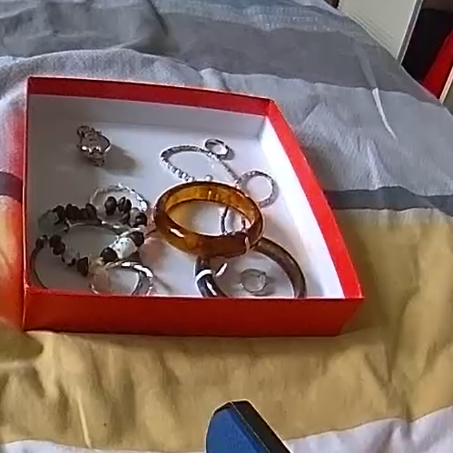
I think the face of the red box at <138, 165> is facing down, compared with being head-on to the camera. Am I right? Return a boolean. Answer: false
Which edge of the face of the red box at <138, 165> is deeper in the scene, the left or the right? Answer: the right edge
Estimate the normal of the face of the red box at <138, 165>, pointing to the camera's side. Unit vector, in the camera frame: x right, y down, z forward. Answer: x=0.31, y=-0.69, z=-0.65
